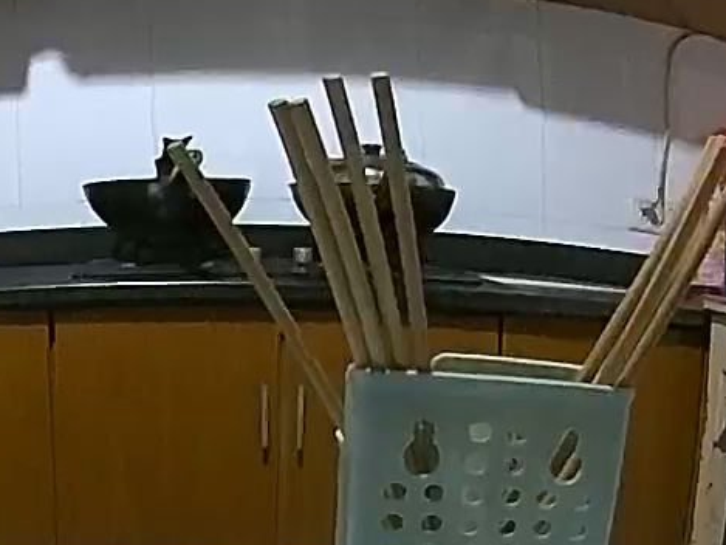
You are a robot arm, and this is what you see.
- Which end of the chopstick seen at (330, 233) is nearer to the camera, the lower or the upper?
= upper
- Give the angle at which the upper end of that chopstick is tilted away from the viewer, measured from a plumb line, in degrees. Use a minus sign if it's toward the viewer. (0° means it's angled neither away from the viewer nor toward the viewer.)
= -25
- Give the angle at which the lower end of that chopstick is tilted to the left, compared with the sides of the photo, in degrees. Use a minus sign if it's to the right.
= -16
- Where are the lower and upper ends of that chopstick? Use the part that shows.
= (368, 370) and (288, 98)
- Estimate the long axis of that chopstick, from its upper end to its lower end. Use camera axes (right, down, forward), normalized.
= (0.22, 0.88, 0.42)
